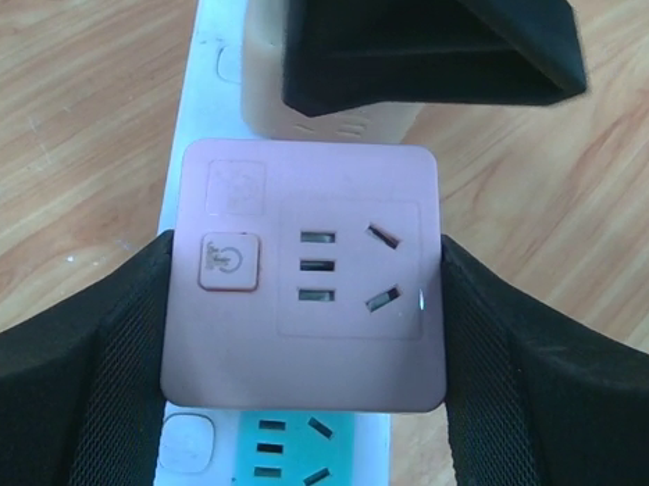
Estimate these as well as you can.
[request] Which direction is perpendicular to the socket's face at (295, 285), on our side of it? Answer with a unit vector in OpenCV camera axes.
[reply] x=0.05, y=-0.18, z=-0.98
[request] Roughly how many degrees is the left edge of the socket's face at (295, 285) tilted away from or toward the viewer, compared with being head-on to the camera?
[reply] 0 deg
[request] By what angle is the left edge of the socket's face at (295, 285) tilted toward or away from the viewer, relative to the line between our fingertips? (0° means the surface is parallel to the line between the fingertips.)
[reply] Toward by 2 deg
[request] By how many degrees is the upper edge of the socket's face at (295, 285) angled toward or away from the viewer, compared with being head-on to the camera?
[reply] Away by 6 deg
